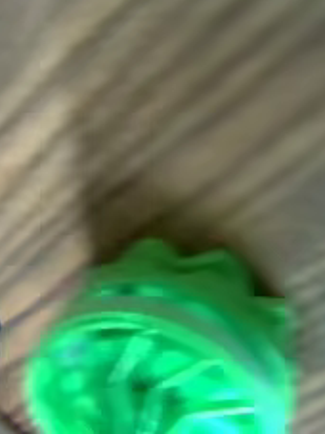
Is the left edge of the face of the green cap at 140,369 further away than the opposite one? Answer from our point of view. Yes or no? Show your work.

Normal (right, down, forward): x=-0.36, y=0.44, z=-0.82
Result: Yes

